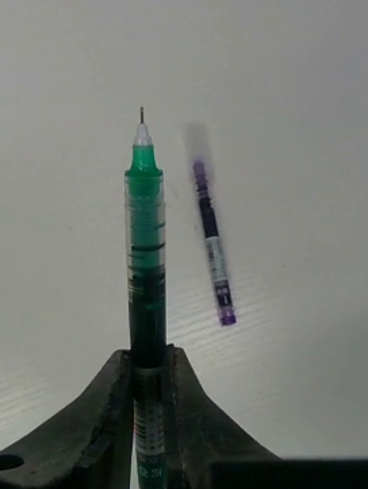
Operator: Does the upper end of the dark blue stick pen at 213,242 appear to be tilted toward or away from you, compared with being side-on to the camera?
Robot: away
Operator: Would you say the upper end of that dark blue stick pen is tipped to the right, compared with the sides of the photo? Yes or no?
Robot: no
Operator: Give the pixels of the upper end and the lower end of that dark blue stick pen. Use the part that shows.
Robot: 196,158 and 229,325
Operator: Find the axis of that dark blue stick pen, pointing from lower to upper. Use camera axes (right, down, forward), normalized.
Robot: [-0.18, -0.95, 0.27]
